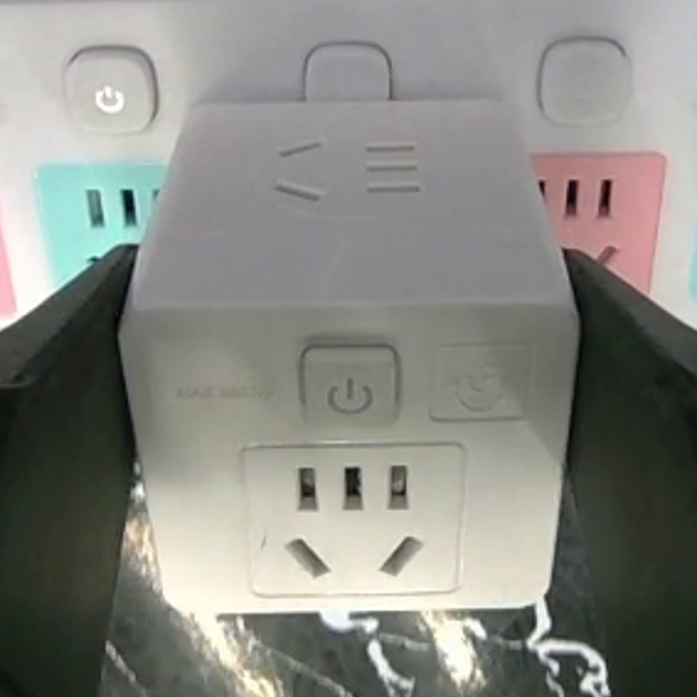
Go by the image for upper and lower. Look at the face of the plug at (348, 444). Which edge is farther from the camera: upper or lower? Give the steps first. Normal (right, down, forward): [0.01, 0.57, -0.82]
Result: lower
